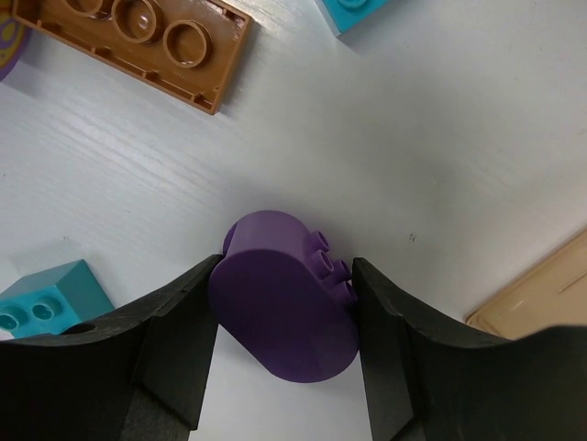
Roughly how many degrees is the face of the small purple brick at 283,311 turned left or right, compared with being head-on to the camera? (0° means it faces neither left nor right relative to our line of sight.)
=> left by 6 degrees
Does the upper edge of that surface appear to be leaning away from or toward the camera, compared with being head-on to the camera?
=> toward
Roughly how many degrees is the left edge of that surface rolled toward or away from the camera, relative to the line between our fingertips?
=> away by 2 degrees
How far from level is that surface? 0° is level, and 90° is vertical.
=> 3 degrees
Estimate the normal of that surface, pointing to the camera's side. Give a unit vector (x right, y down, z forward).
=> x=-0.06, y=0.44, z=-0.89
